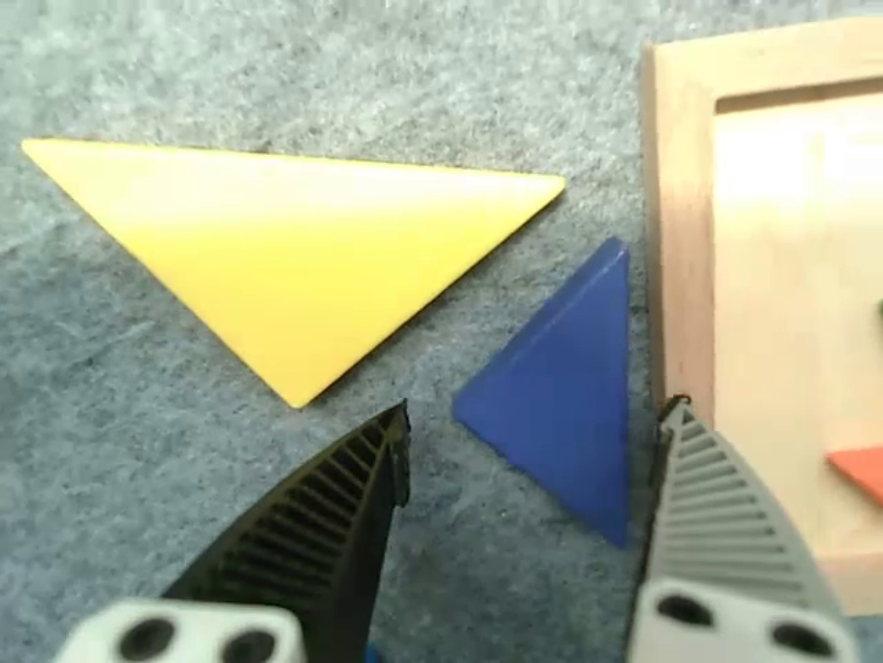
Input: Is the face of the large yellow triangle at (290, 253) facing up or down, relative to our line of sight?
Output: down
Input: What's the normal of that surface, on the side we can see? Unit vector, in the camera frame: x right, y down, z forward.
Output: x=-0.01, y=0.35, z=-0.94
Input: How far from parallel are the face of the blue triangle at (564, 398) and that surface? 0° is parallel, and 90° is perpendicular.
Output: 3 degrees
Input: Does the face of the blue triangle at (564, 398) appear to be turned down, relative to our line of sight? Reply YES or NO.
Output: YES
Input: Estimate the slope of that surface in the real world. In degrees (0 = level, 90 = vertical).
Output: 1 degree
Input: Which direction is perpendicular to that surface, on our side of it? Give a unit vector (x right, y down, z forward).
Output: x=-0.06, y=0.33, z=-0.94
